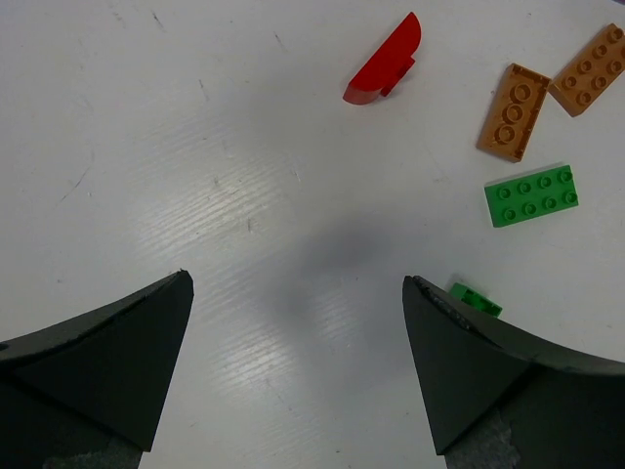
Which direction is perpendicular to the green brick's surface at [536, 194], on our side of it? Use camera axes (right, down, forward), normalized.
(0.05, -0.01, -1.00)
